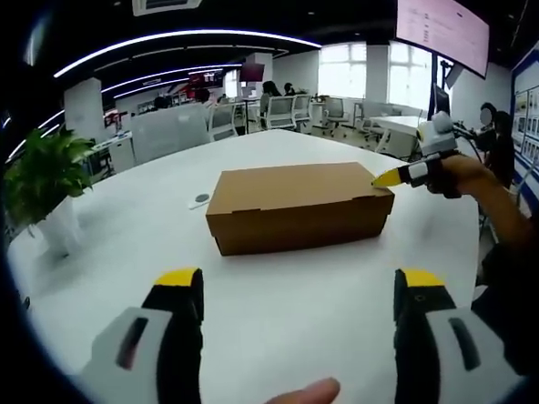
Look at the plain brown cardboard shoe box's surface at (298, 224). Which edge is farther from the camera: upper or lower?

The lower edge.

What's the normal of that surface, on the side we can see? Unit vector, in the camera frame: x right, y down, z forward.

[0.06, 0.53, -0.85]

